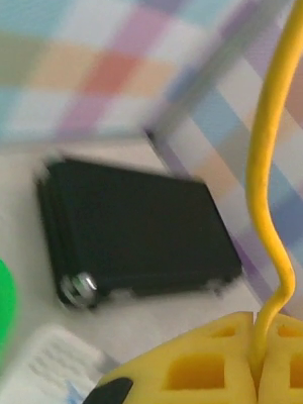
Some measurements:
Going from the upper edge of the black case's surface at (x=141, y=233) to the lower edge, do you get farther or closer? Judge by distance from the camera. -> closer
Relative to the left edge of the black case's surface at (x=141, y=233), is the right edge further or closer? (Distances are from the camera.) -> further
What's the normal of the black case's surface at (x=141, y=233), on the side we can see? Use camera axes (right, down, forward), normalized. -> (0.54, -0.57, -0.62)
